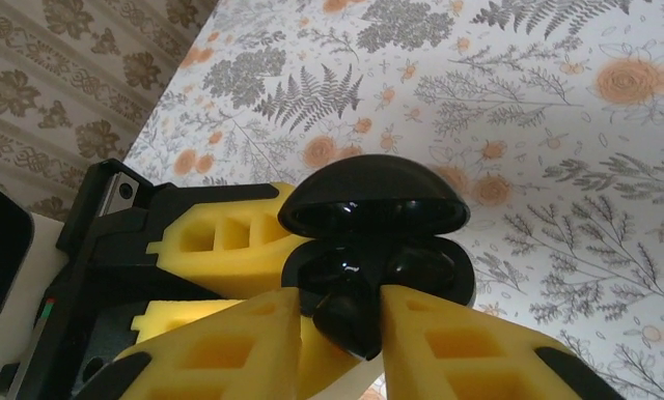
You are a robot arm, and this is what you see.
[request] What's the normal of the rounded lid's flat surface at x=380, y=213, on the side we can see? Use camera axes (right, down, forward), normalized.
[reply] x=-0.08, y=0.80, z=-0.59
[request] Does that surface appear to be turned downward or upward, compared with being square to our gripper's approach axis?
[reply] Down
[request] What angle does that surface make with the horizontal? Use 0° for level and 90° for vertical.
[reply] 77°
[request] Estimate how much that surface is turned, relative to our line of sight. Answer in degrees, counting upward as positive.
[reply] -55
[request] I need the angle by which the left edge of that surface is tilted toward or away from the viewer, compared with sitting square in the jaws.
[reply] Away by 5°
